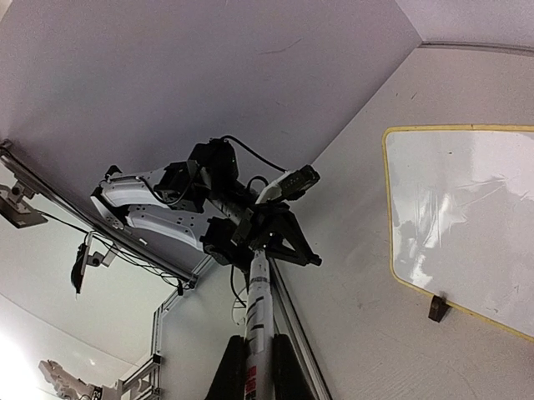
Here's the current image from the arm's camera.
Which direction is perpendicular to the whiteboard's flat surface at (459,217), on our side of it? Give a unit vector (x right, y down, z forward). [-0.88, 0.29, -0.38]
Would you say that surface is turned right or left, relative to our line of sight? left
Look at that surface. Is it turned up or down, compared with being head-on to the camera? down
